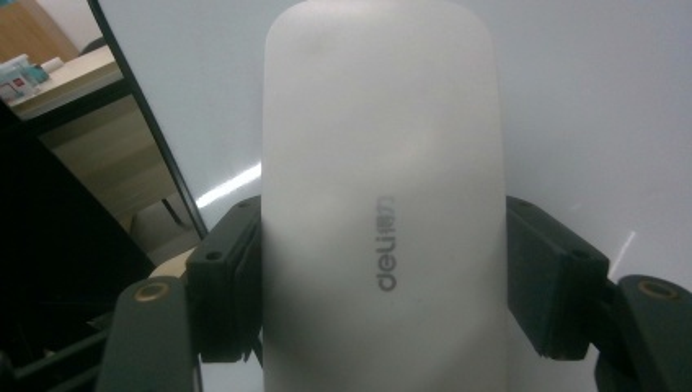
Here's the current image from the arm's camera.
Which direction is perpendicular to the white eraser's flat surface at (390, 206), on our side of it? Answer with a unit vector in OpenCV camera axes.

[0.03, -0.07, -1.00]

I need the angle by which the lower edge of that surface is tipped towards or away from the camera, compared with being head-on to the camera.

towards by 3 degrees

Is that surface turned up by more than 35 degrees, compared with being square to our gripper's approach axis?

nope

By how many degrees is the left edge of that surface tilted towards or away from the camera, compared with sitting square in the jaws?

towards by 2 degrees

